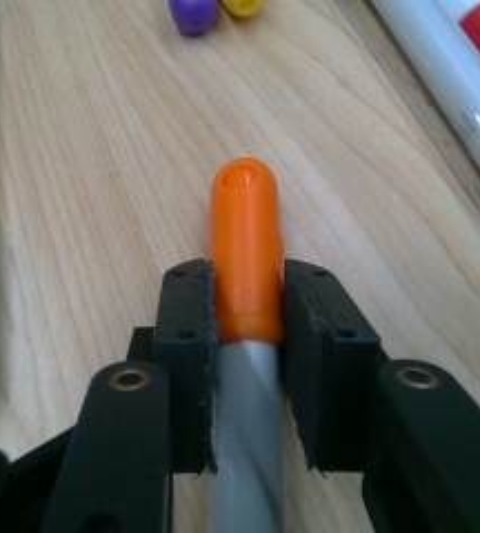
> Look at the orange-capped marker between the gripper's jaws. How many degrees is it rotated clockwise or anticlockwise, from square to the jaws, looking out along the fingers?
anticlockwise by 1°
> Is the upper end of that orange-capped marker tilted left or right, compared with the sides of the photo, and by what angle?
left by 2°
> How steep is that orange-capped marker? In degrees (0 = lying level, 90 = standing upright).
4°
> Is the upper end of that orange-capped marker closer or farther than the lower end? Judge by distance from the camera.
farther
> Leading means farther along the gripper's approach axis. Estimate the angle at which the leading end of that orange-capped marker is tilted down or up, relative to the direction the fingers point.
up by 52°
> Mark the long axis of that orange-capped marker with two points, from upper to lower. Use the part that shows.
column 243, row 158 and column 250, row 344
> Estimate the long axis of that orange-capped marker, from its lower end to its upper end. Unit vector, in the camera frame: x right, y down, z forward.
(-0.03, -0.93, 0.36)
